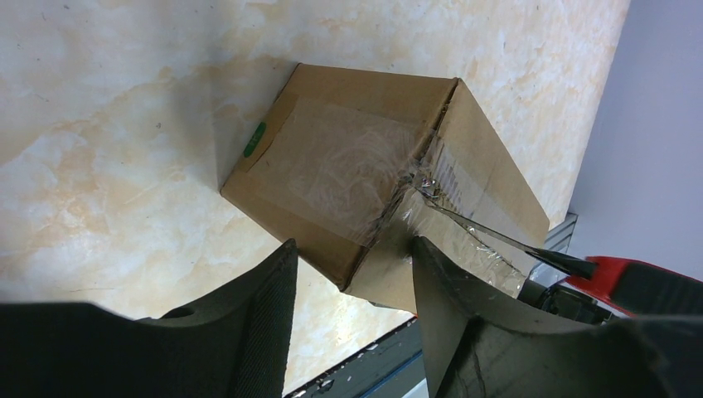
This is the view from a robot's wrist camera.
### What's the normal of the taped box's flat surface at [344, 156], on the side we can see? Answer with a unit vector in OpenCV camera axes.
[-0.58, -0.40, -0.71]

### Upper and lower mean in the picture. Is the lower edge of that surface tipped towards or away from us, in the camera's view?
Towards

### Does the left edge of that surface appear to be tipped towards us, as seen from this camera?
No

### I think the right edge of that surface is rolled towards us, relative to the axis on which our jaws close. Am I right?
Yes

